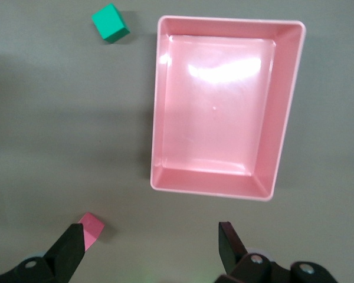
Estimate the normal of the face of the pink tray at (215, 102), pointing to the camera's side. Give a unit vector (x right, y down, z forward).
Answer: x=-0.06, y=0.26, z=-0.96
